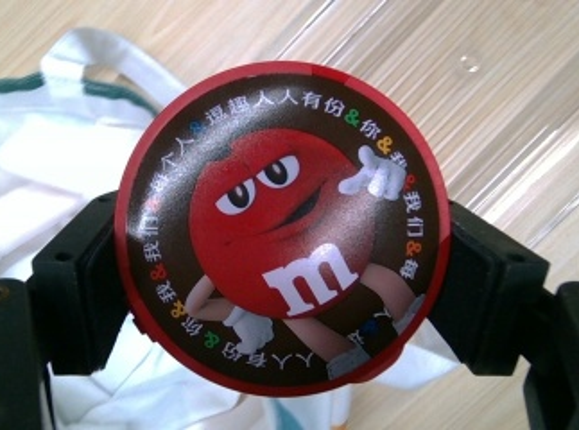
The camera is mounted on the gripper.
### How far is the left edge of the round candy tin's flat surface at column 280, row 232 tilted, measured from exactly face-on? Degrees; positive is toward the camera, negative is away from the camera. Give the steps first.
Normal (right, down, forward): x=0.09, y=0.08, z=-0.99
Result: 4

